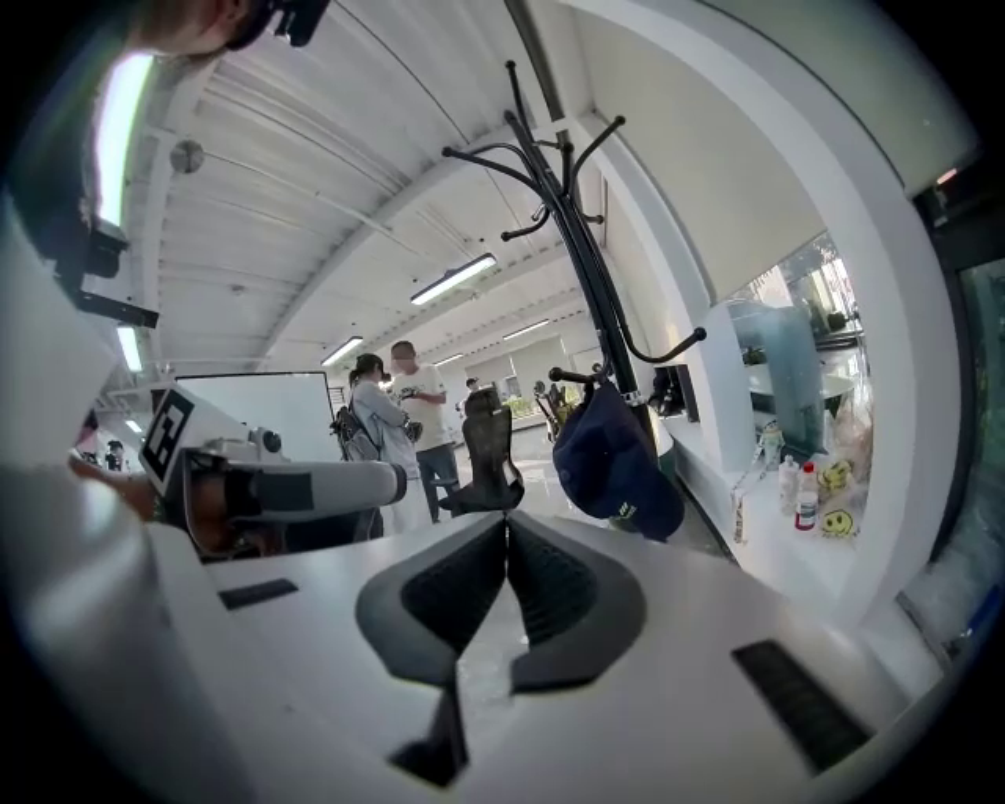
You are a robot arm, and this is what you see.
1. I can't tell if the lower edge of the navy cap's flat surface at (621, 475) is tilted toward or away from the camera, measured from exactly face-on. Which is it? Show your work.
Normal (right, down, forward): (-0.27, 0.13, -0.95)
Result: Away
